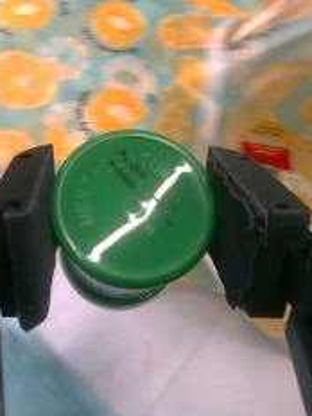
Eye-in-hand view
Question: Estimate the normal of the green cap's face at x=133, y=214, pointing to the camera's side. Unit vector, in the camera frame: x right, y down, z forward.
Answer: x=0.17, y=-0.37, z=-0.91

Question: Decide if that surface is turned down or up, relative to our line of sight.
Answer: up

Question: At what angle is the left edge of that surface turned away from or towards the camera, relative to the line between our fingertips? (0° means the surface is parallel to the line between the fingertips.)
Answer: towards by 3 deg

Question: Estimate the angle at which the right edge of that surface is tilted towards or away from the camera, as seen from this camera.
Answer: away by 7 deg

